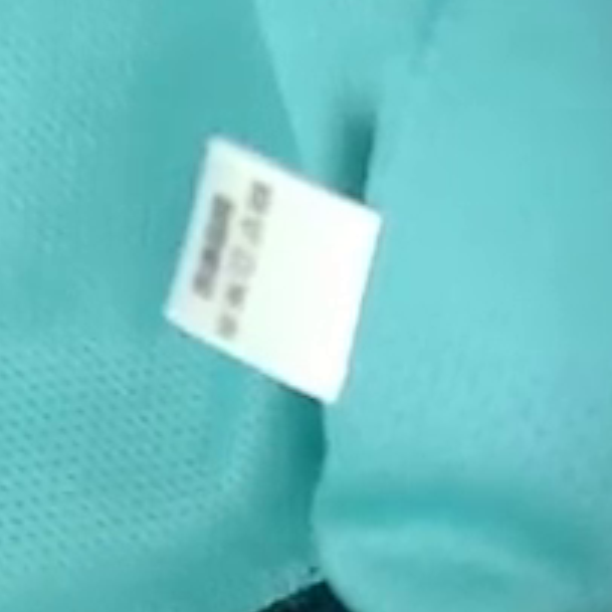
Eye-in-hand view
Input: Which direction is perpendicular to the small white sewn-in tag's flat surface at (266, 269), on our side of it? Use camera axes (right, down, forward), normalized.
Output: [-0.72, -0.11, -0.68]
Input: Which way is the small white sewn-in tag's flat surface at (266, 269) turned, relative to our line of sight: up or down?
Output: up
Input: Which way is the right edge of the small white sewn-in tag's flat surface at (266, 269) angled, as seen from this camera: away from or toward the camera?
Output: toward
